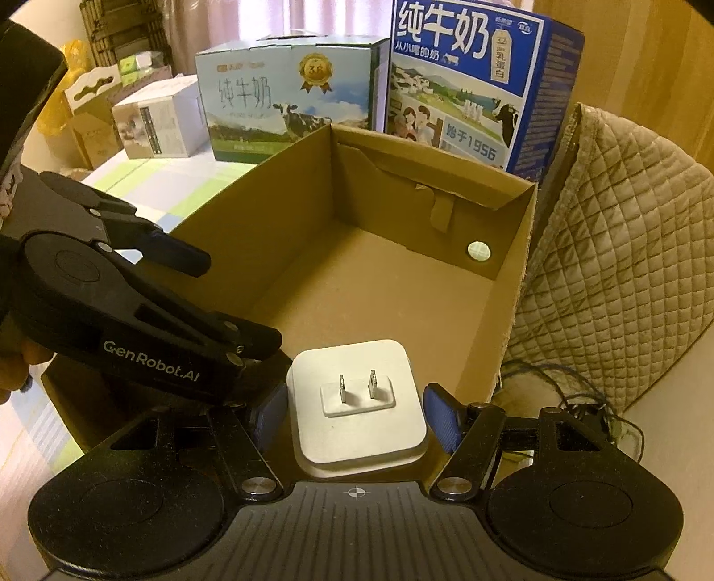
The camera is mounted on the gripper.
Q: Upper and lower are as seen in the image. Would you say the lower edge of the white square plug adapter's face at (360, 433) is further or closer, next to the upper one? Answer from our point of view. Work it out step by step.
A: Normal (right, down, forward): x=0.02, y=-0.66, z=-0.75
Result: Closer.
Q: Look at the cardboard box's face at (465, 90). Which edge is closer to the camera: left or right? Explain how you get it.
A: Normal (right, down, forward): x=-0.83, y=0.40, z=-0.38
Result: Right.
